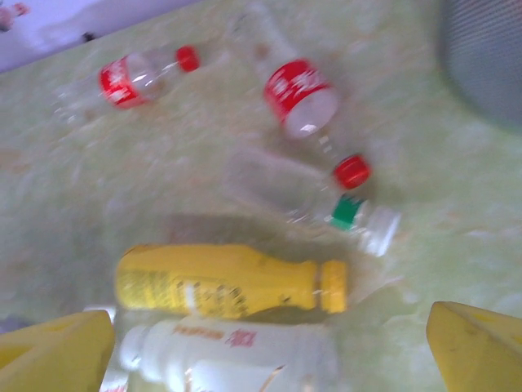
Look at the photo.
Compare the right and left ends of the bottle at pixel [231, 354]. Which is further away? The left end.
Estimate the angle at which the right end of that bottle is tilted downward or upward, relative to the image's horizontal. Downward by 2 deg.
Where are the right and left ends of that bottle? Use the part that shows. [337, 357] and [120, 350]
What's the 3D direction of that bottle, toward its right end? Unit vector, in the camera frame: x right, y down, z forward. [0.92, -0.15, -0.35]
